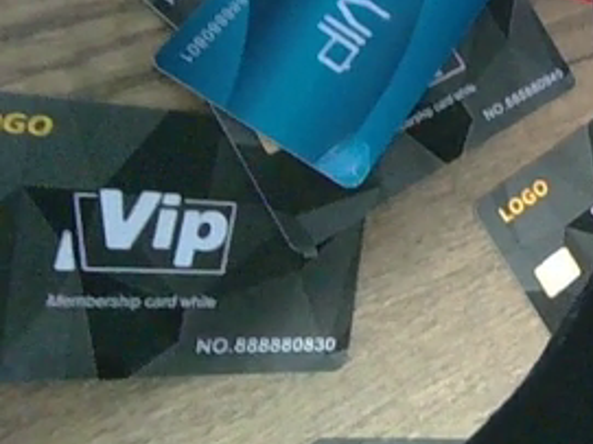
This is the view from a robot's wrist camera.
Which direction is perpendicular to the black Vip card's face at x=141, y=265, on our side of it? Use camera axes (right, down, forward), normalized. [0.18, -0.14, -0.97]
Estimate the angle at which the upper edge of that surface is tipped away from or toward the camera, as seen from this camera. away from the camera by 6°
